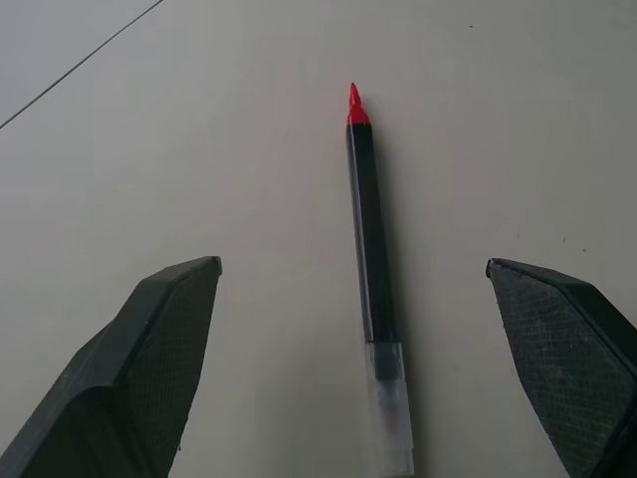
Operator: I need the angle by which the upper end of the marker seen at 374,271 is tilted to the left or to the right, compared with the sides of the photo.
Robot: Left by 6 degrees.
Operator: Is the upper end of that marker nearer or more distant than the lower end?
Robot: More distant.
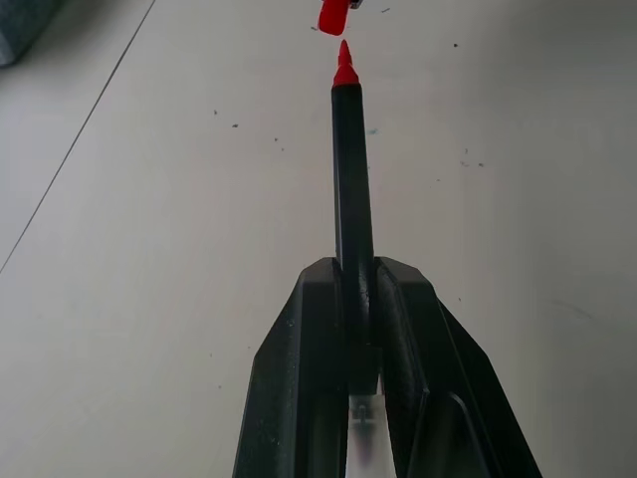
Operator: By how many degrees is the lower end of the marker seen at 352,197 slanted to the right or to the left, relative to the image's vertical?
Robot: Right by 4 degrees.
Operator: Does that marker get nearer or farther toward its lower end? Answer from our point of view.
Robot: Nearer.
